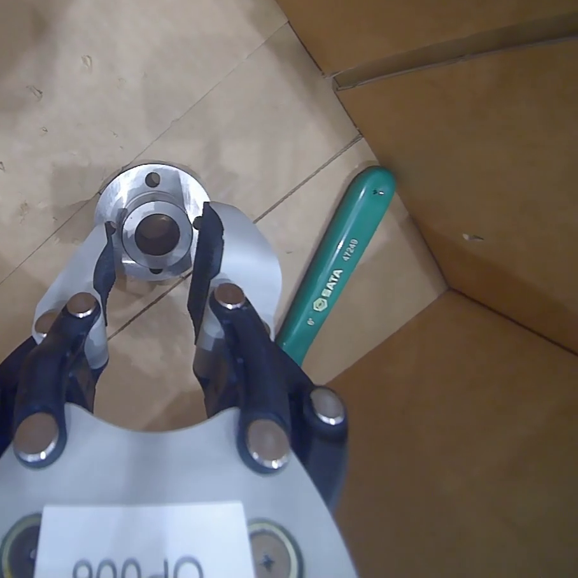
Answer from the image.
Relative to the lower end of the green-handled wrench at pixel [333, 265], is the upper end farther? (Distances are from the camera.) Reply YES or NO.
NO
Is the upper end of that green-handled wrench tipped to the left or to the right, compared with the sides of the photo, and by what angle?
28° right.
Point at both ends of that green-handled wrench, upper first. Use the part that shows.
[383, 167] and [284, 355]
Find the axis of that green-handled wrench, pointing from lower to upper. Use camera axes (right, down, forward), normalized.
[0.44, -0.86, -0.25]
